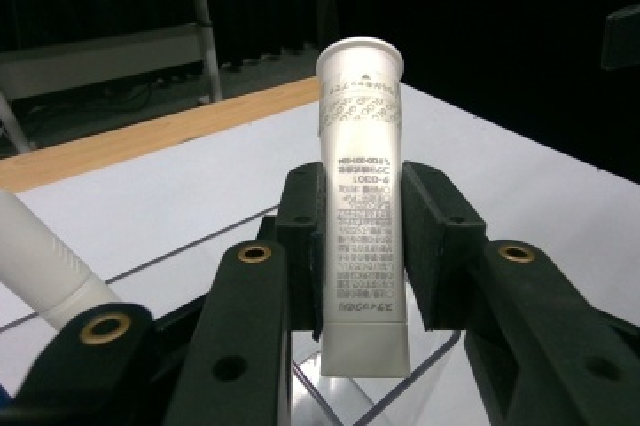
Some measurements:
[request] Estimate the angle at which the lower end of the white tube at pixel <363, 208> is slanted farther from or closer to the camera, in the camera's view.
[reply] 9° closer
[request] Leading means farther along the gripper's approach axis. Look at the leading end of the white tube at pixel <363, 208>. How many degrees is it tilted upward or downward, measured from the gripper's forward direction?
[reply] 64° up
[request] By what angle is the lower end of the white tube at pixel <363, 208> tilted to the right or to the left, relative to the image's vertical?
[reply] 1° right
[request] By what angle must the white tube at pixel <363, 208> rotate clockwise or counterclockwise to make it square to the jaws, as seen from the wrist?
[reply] 0°
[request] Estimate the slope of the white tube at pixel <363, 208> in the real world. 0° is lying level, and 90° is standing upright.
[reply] 43°
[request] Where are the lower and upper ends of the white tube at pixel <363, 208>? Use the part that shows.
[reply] <364, 377> and <361, 37>
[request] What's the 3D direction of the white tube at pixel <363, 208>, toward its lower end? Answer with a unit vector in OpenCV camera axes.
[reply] (-0.01, 0.99, -0.12)
